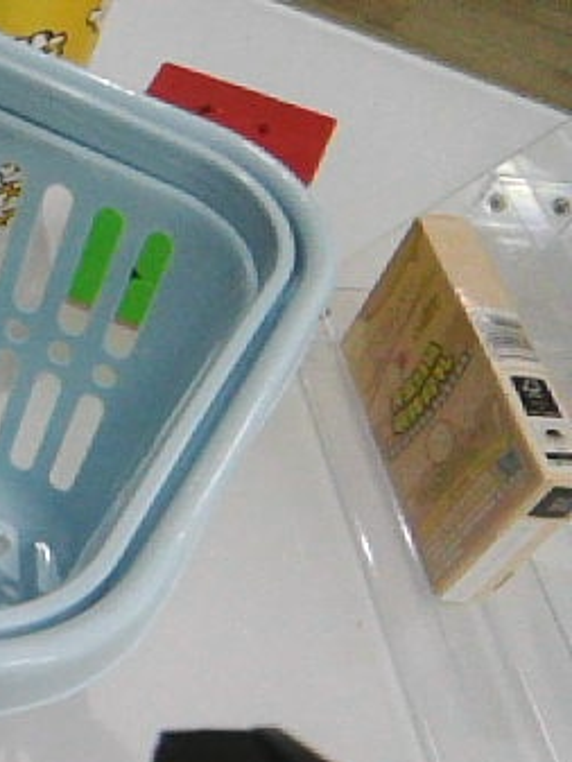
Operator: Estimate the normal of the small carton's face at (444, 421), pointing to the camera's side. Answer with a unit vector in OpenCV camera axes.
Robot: (-0.90, -0.08, -0.44)
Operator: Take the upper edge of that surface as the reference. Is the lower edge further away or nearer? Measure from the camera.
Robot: nearer
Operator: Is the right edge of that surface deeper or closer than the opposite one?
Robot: closer
